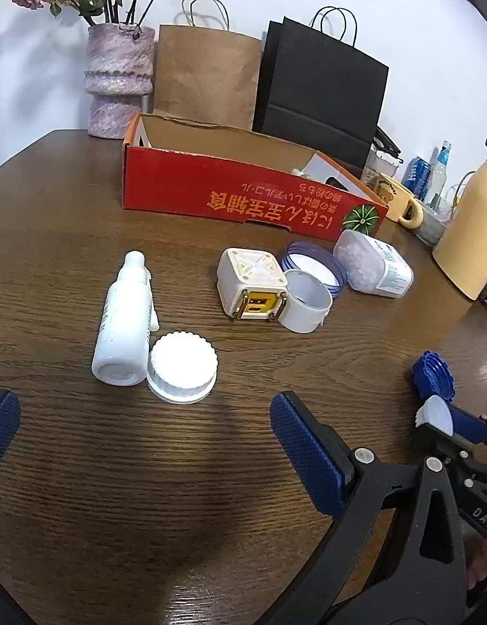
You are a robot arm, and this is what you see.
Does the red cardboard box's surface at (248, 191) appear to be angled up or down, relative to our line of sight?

down

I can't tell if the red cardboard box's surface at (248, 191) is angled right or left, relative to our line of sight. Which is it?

right

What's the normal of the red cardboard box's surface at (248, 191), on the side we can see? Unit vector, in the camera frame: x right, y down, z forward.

(0.18, 0.78, -0.60)

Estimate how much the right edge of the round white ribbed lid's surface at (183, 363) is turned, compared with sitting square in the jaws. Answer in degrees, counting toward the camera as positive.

-5

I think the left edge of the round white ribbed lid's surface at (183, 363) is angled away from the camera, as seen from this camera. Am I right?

no

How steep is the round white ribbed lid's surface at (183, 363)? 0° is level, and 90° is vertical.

2 degrees

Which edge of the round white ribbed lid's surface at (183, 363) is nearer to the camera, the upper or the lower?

lower

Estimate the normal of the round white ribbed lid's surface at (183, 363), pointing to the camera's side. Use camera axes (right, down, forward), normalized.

(0.35, -0.65, -0.68)

